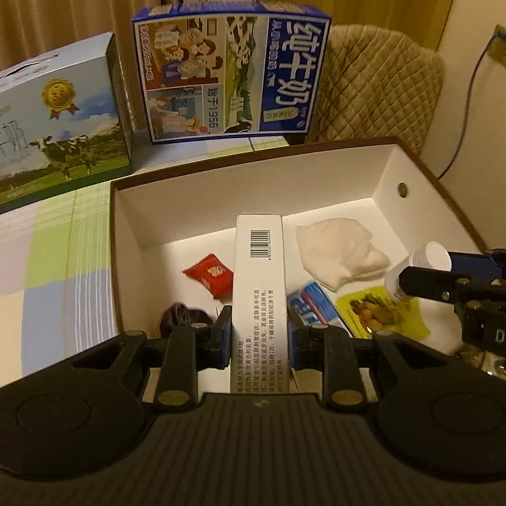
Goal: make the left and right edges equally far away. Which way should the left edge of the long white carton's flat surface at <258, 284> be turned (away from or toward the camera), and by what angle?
turn it away from the camera by 2°
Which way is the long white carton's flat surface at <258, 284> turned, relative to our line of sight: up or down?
up
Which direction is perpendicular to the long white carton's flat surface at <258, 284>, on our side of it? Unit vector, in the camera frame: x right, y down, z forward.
(0.01, -0.46, -0.89)
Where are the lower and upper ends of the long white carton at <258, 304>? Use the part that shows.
<260, 393> and <257, 214>
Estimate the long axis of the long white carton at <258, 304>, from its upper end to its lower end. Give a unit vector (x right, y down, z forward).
(0.01, 0.90, -0.44)
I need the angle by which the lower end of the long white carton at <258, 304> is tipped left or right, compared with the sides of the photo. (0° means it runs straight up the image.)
right by 1°
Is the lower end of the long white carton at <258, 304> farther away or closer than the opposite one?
closer
